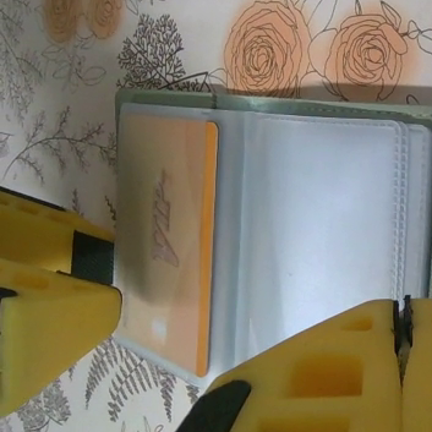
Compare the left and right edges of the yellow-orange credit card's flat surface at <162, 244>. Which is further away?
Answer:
left
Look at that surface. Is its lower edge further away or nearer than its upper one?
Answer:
further away
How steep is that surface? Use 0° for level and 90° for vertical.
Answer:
1 degree
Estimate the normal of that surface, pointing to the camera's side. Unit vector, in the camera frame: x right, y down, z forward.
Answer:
x=-0.80, y=0.12, z=-0.59
